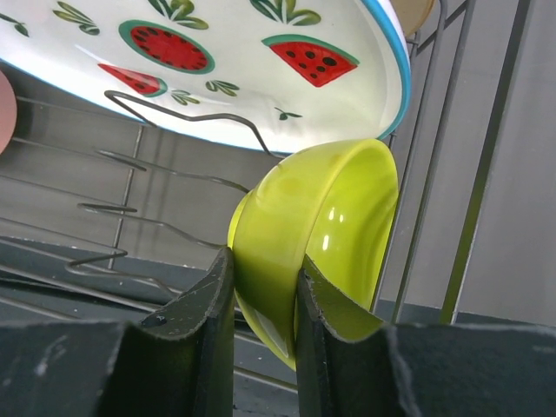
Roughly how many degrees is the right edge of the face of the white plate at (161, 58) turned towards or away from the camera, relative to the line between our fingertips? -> Towards by 6°
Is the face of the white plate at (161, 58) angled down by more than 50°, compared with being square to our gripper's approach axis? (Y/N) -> N
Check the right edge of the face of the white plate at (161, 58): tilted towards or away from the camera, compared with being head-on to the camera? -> Towards
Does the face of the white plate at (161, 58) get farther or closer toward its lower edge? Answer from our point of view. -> Farther
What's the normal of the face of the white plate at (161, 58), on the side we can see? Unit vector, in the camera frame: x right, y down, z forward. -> (-0.12, 0.99, -0.12)
